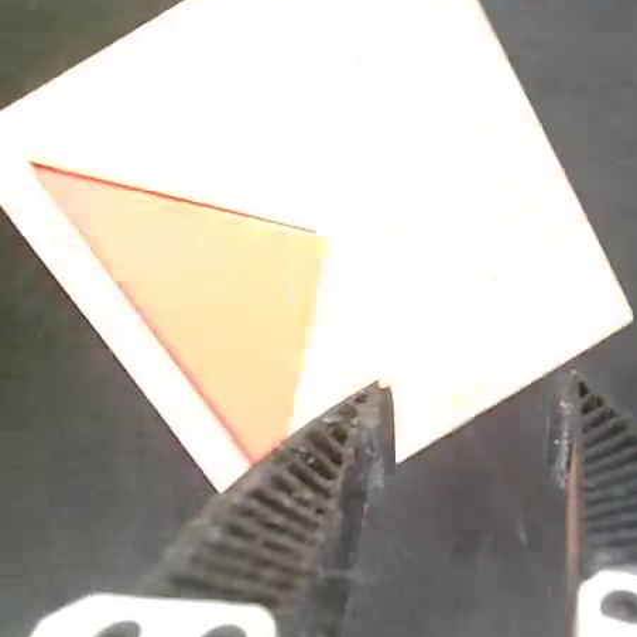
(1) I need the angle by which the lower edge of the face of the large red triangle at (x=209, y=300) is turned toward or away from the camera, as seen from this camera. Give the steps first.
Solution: Normal (right, down, forward): [-0.04, 0.16, -0.99]
Result: 8 degrees away
